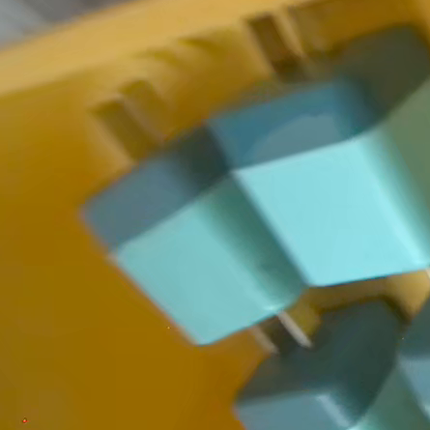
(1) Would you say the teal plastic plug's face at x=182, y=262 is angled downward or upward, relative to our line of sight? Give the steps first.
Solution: Normal (right, down, forward): [-0.61, 0.57, -0.55]
Result: downward
